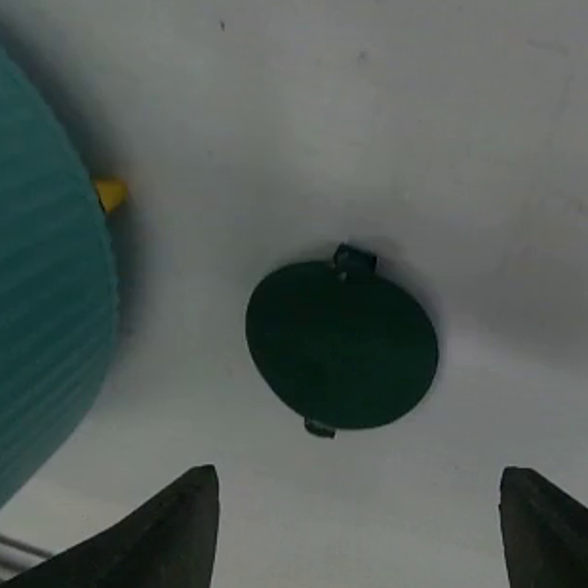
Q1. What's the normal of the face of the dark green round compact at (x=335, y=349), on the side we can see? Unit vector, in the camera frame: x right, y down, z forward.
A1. x=-0.35, y=0.40, z=-0.84

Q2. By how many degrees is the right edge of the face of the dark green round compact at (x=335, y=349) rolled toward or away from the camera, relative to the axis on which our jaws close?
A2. Toward the camera by 16 degrees

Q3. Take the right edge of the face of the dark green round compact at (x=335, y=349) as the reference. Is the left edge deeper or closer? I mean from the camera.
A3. Deeper

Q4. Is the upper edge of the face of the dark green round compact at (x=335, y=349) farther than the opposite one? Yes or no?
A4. No

